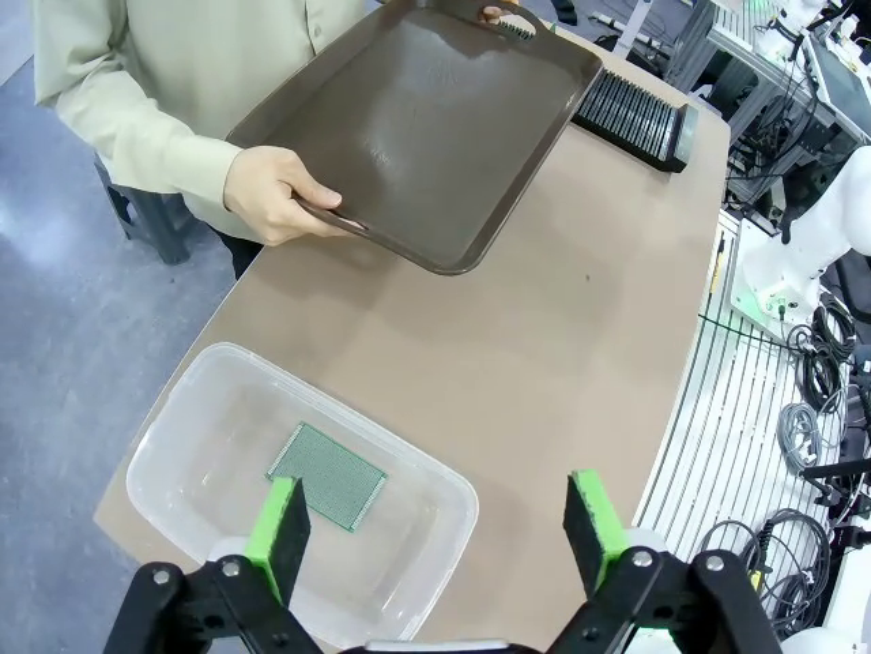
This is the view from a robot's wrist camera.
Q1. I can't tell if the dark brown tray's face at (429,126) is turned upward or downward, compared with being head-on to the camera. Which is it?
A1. up

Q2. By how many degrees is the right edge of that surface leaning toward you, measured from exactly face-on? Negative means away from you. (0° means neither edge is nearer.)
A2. 0

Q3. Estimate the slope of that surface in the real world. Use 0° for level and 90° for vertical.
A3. 7°

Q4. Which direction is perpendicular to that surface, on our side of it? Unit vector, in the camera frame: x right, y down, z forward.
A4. [0.01, -0.31, -0.95]

